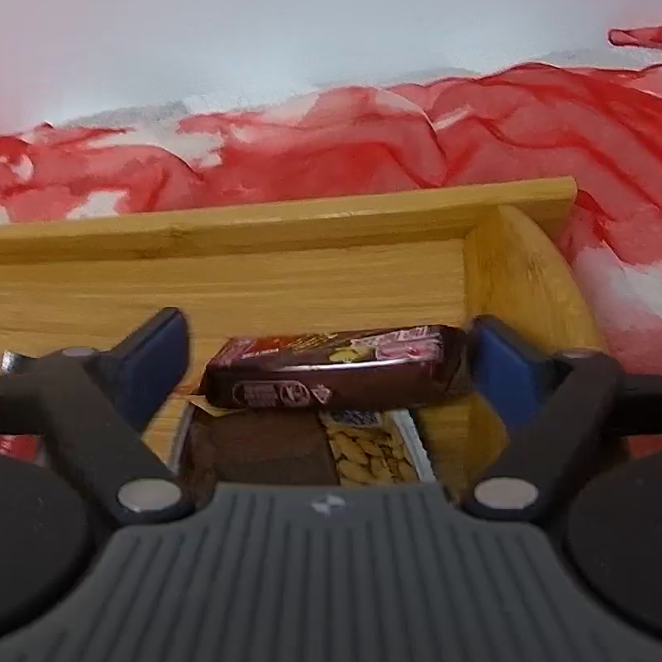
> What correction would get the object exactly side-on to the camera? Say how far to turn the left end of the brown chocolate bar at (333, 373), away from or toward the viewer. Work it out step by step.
Ends: left (200, 376); right (465, 364)
Axis, right to left (right, down, forward): [-0.96, 0.06, 0.26]
Result: Turn it toward the viewer by 16 deg
